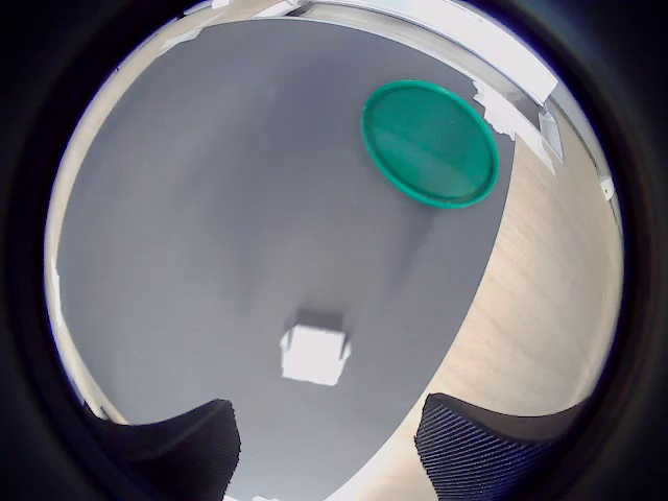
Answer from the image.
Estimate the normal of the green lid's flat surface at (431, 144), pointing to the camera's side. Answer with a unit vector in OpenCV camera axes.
(0.02, -0.12, -0.99)

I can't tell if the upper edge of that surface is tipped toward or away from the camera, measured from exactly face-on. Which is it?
Away from the camera.

